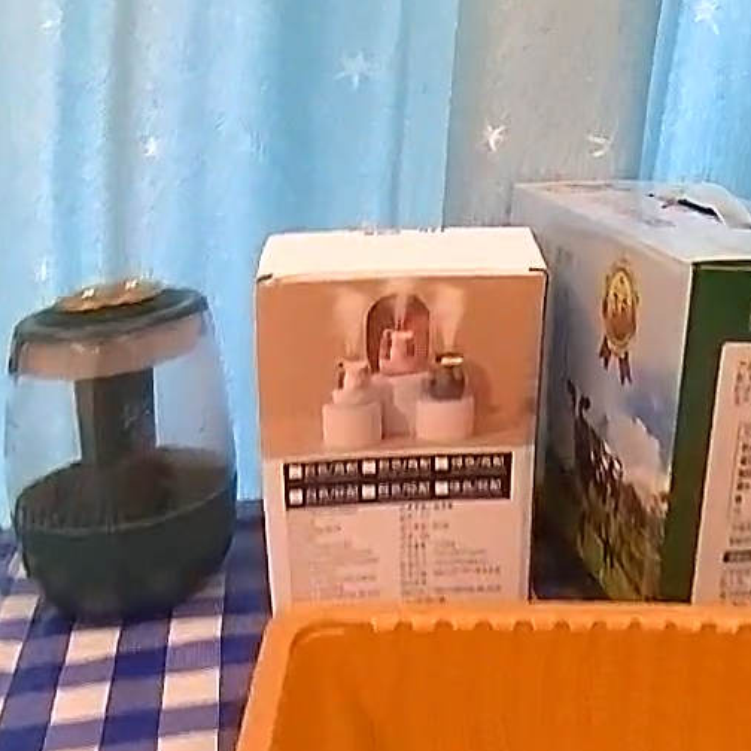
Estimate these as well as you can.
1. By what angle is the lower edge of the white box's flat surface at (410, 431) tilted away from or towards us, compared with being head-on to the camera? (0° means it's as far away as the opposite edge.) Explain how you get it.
Normal (right, down, forward): x=0.00, y=0.27, z=-0.96
Result: 18 degrees away
